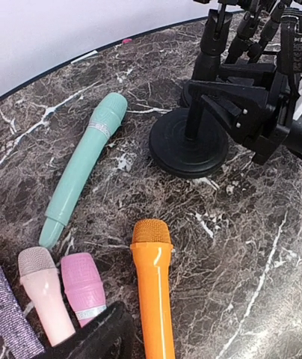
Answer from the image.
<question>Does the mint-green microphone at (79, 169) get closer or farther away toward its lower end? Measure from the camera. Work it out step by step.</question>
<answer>Ends: lower (45, 247); upper (121, 95)
Axis, upper to lower (right, down, forward): [-0.35, 0.86, -0.37]
Result: Closer</answer>
